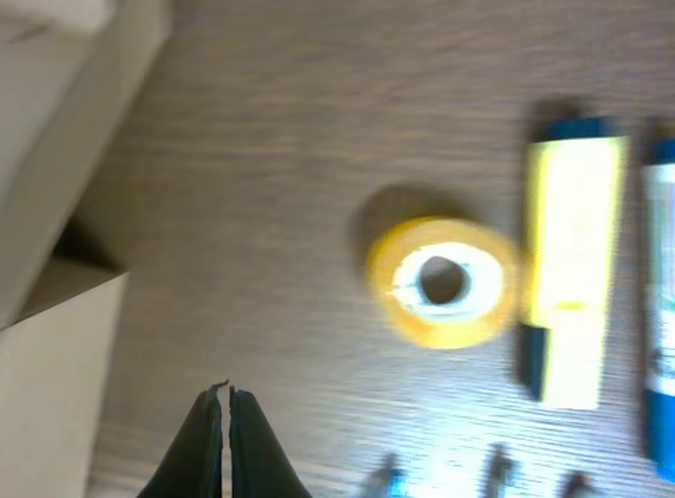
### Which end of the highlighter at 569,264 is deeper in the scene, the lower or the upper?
Lower

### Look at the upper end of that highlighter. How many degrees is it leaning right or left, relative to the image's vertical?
Right by 3°

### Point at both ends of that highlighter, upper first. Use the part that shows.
577,117 and 561,410

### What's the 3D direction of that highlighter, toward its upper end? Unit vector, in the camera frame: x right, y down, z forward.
(-0.01, -0.99, -0.12)

